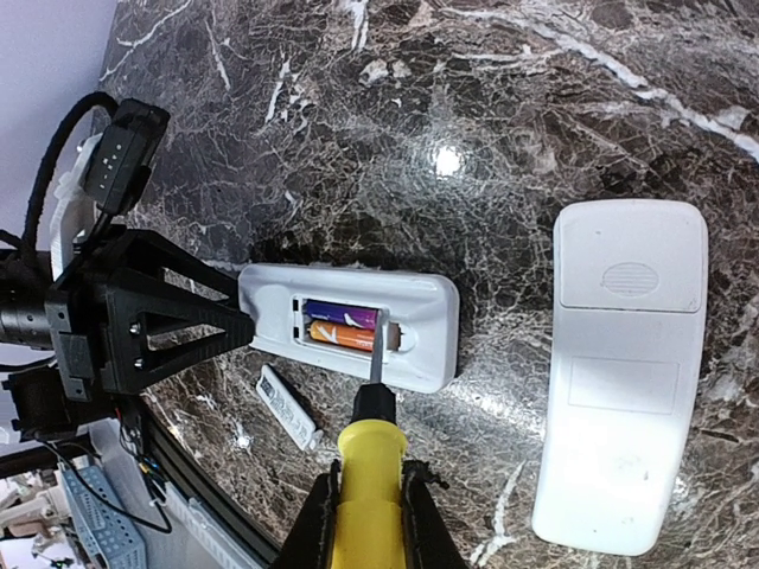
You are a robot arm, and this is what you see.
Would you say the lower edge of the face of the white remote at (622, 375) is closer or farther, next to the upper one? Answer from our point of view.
Farther.
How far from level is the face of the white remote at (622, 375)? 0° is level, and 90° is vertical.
1 degree.
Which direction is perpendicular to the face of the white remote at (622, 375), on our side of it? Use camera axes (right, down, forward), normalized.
x=-0.58, y=0.10, z=-0.81
